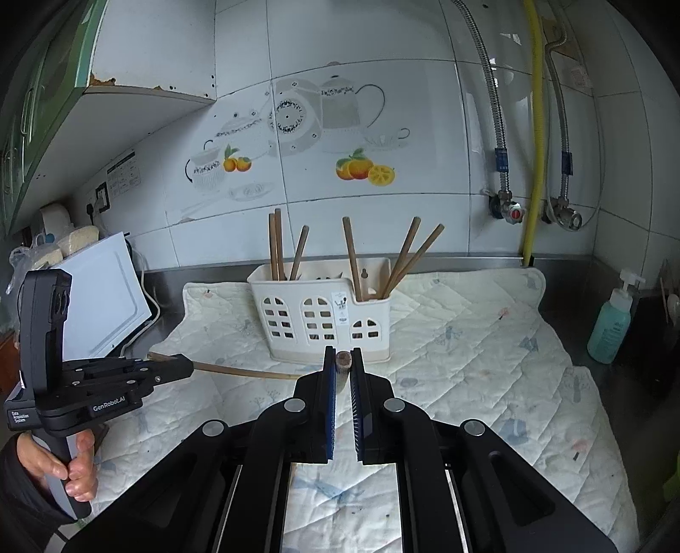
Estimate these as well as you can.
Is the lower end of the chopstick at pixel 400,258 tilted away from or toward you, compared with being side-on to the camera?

Away

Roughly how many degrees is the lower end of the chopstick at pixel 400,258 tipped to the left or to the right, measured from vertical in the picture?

25 degrees left

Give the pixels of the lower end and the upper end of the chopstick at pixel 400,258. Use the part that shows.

381,300 and 419,217

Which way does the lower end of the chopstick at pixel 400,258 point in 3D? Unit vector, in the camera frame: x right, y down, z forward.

(-0.15, 0.63, 0.76)

